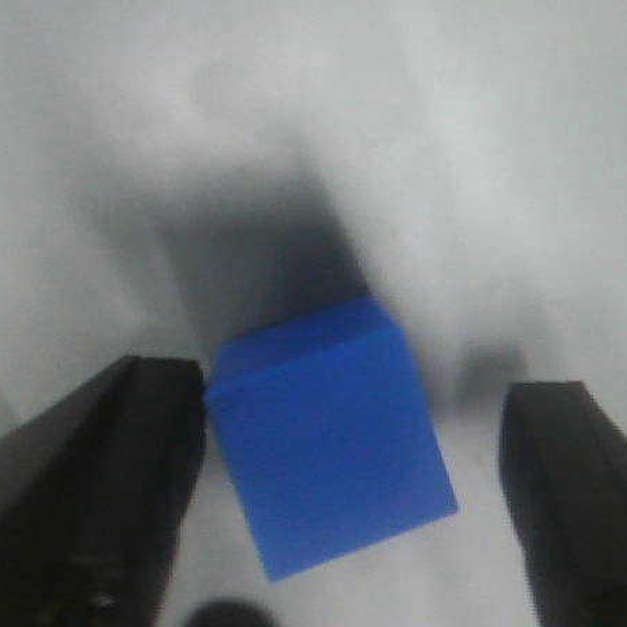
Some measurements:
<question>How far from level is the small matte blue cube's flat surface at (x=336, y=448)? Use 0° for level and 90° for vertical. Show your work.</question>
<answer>Normal (right, down, forward): x=0.07, y=0.13, z=-0.99
Up: x=0.12, y=0.18, z=-0.98
Result: 4°</answer>
